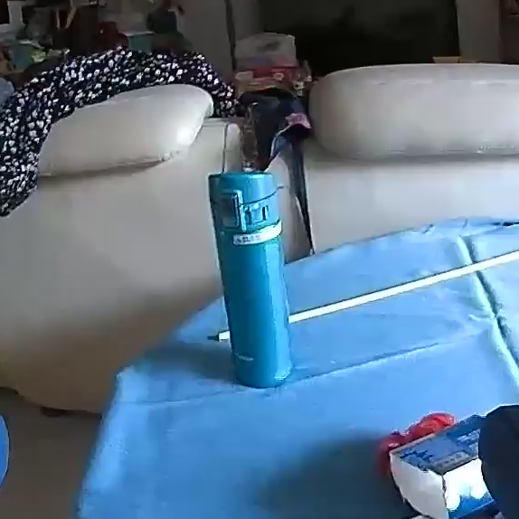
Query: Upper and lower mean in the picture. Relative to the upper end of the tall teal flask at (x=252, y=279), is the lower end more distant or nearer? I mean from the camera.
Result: More distant.
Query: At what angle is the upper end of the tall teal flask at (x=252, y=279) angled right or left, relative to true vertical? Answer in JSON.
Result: {"direction": "left", "degrees": 2}
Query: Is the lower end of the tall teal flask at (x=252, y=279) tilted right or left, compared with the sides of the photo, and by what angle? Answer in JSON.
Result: {"direction": "right", "degrees": 8}
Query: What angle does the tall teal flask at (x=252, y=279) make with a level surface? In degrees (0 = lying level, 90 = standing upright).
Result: 88°.
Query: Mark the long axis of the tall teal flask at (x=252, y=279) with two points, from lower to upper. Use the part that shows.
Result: (x=267, y=387) and (x=237, y=171)
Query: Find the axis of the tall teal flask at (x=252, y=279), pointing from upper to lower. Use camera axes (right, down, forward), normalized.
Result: [0.12, 0.89, 0.44]
